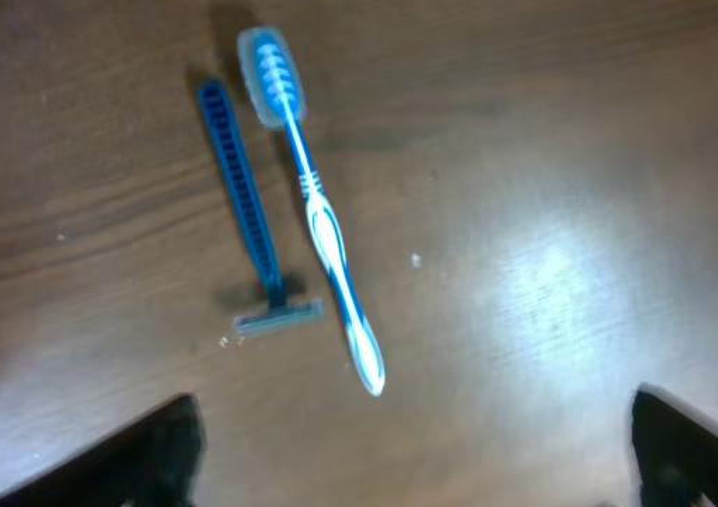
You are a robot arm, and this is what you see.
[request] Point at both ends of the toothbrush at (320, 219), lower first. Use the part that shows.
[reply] (380, 394) and (255, 27)
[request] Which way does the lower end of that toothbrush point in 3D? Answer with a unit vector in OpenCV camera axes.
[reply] [0.25, 0.82, 0.51]
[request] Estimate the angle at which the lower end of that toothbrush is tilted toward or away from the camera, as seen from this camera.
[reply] away by 30 degrees
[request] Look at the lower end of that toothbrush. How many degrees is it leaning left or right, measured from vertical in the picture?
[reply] right by 19 degrees
